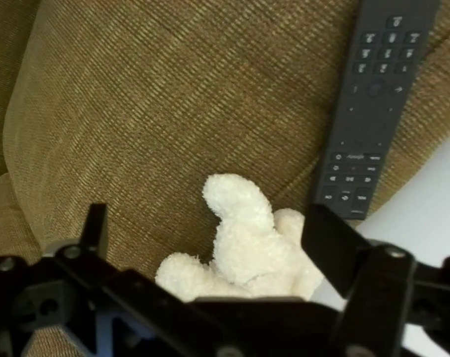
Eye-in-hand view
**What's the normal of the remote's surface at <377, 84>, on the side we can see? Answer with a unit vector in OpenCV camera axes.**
[0.09, 0.37, -0.92]

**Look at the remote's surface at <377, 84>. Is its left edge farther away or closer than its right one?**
Closer.

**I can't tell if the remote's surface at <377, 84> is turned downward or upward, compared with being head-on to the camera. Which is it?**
Down.

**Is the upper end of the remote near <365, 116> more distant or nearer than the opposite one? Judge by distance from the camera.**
Nearer.

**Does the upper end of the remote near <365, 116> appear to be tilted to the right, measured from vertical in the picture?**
Yes.

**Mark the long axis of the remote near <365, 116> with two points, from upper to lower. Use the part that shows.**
<400, 0> and <335, 216>

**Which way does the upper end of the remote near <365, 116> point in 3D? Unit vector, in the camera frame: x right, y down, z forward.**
[0.13, -0.92, -0.38]

